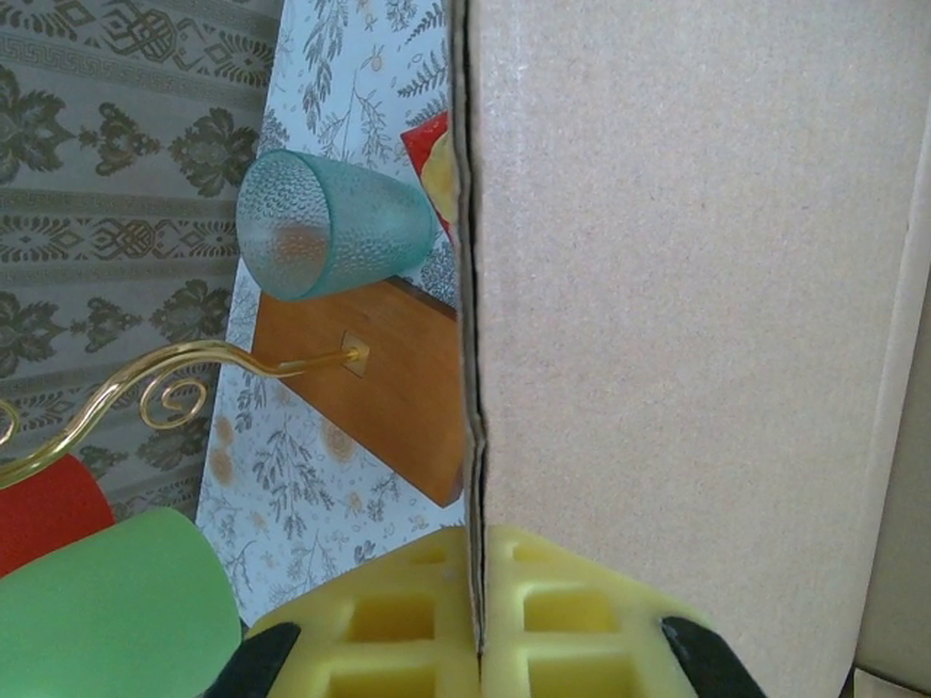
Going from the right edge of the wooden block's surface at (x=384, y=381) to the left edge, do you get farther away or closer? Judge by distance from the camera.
Farther away.
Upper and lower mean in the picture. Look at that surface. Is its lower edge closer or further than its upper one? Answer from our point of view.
Further.
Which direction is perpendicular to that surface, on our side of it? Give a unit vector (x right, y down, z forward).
[-0.57, 0.17, -0.80]
